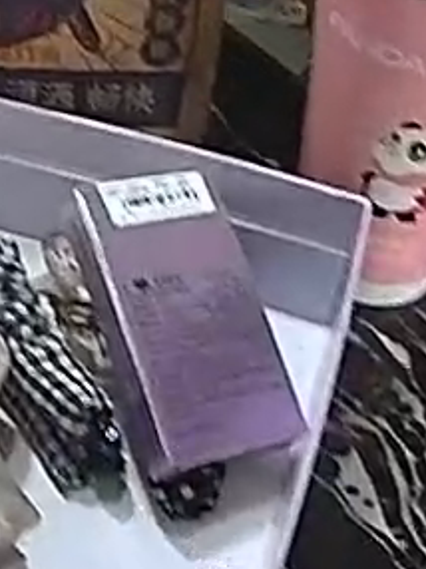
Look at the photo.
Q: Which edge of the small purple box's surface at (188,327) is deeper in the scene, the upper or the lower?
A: The upper edge.
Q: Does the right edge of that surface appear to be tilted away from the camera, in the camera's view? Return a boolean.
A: True
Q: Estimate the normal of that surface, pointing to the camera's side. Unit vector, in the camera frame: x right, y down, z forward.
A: x=0.43, y=-0.45, z=-0.78
